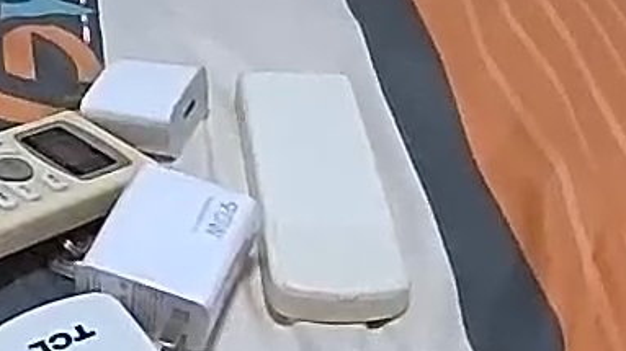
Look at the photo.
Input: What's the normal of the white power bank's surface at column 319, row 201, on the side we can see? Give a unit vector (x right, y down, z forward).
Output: x=0.15, y=-0.78, z=-0.61
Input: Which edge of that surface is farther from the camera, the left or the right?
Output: Right.
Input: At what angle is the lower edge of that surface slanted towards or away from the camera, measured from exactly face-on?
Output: 51° towards.
